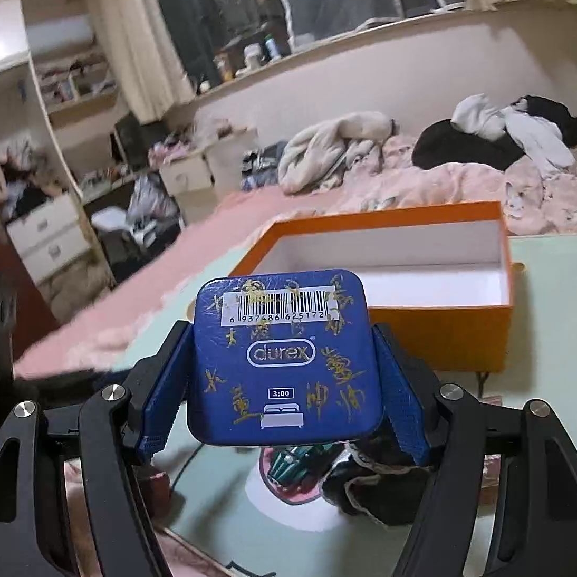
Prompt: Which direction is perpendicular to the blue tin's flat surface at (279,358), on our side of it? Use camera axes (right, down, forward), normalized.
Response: (-0.04, -0.46, -0.89)

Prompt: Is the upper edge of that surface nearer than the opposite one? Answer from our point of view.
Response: No.

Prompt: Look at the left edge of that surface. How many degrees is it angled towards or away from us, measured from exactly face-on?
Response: Away by 3°.

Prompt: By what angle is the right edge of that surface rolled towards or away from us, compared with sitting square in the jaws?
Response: Towards by 4°.

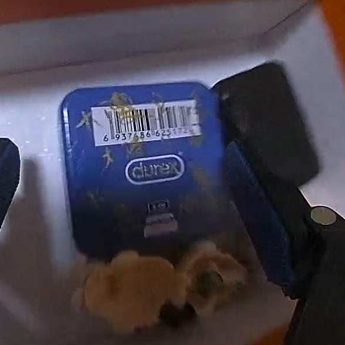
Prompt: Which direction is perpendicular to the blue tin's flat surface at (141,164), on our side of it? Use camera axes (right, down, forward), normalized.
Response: (0.34, -0.05, -0.94)

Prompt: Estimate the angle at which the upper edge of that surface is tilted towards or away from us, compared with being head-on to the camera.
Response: Away by 4°.

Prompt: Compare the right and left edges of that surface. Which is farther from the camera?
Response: Right.

